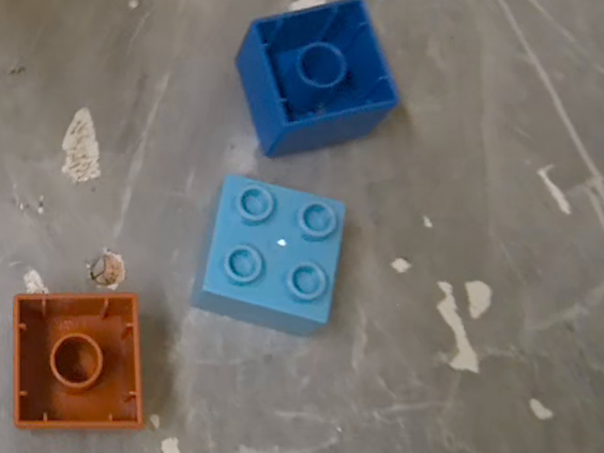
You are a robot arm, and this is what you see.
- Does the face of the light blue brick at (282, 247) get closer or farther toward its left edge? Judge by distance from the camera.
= Closer.
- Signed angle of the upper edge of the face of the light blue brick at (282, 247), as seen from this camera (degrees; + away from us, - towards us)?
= 17
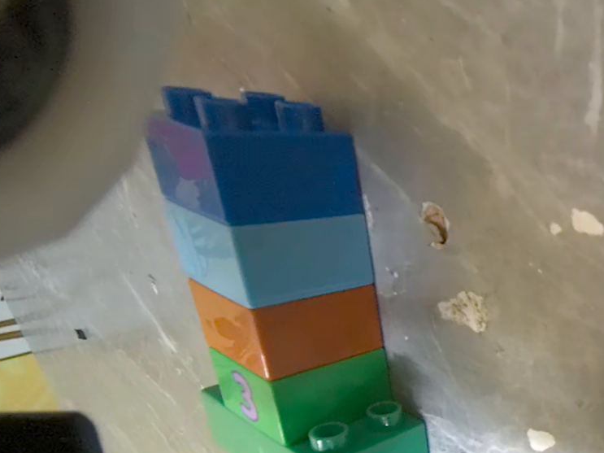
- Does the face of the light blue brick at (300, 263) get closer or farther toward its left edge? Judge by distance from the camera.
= Closer.
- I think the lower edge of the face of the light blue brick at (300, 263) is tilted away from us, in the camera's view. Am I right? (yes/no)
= Yes.
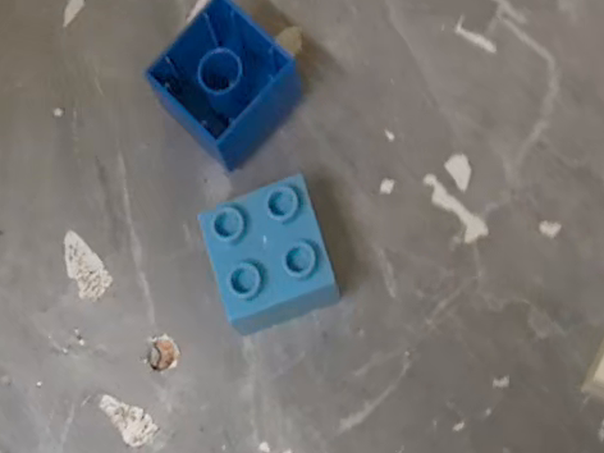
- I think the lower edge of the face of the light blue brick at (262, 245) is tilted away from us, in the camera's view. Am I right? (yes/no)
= No.
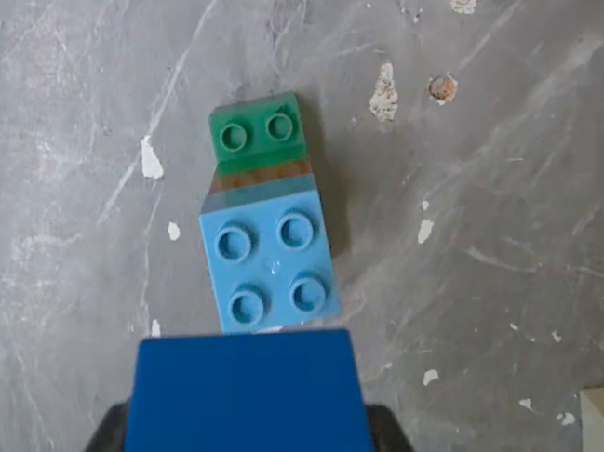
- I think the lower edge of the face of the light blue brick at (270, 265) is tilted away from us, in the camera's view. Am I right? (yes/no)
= Yes.
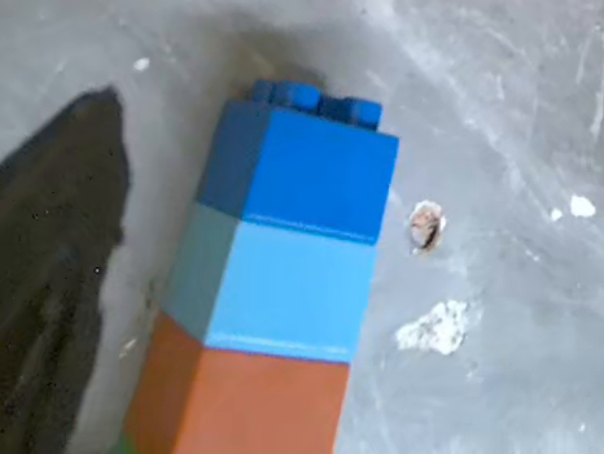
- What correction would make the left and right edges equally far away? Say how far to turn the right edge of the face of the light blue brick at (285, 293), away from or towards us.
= Turn it 21° towards us.
